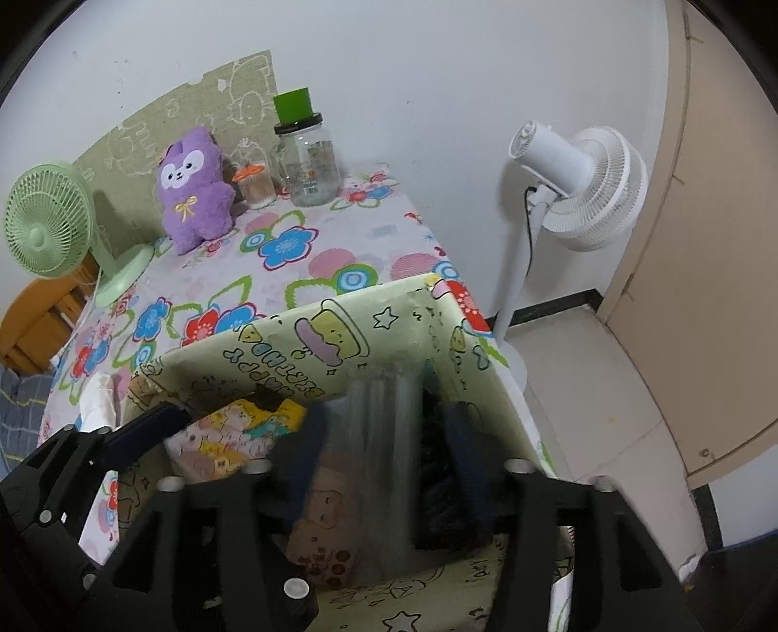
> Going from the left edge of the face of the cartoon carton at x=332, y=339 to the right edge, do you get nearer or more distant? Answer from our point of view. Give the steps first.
Normal (right, down, forward): x=0.25, y=0.60, z=-0.76
Result: More distant.
